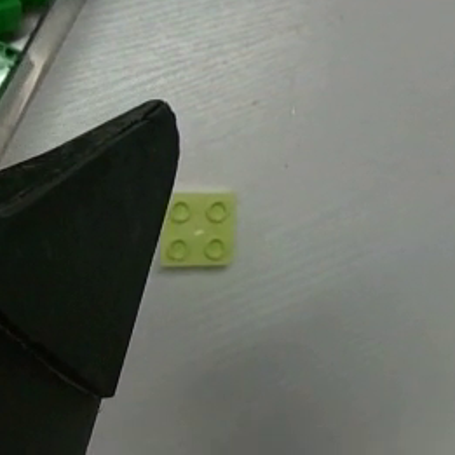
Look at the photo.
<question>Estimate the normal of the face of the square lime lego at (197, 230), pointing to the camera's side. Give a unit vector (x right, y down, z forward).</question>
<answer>(0.12, 0.06, -0.99)</answer>
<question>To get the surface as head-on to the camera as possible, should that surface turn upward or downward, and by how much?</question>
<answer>Turn it 4° upward</answer>
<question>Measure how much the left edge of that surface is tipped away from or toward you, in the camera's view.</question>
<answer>5° toward me</answer>
